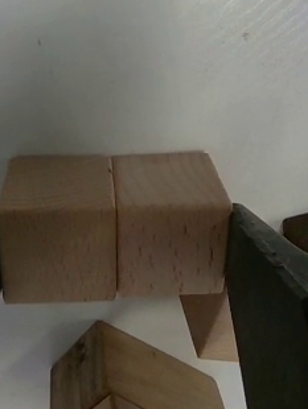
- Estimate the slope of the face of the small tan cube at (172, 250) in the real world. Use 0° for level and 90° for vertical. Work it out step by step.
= Normal (right, down, forward): (0.11, 0.45, -0.89)
Up: (0.16, 0.53, -0.83)
Result: 6°
